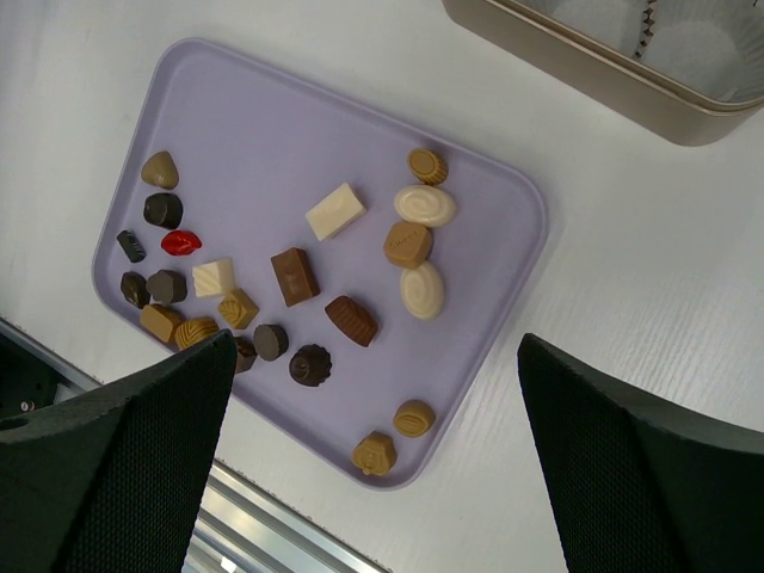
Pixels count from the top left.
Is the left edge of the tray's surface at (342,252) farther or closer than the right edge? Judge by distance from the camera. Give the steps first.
Normal (right, down, forward): x=-0.34, y=0.04, z=-0.94
Result: Farther.

